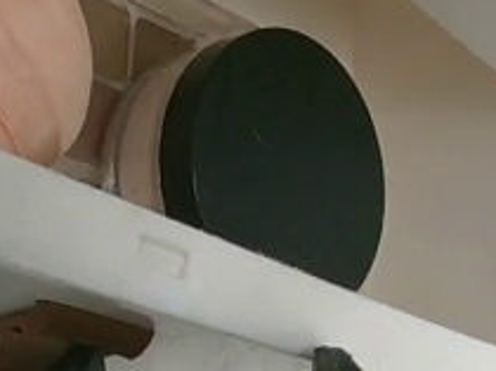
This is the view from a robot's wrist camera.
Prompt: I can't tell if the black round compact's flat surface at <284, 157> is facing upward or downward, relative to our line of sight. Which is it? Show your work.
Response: Normal (right, down, forward): (0.68, -0.15, -0.72)
Result: Up.

